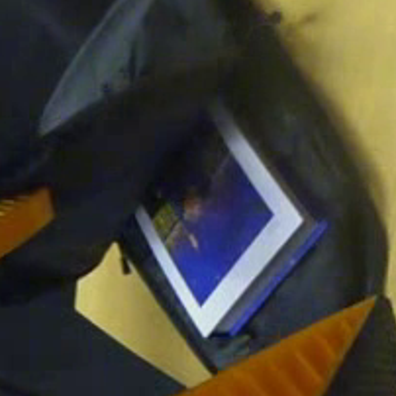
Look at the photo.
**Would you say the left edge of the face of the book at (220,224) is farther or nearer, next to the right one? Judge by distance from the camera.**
Farther.

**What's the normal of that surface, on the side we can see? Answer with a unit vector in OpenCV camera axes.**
(-0.79, -0.05, -0.61)

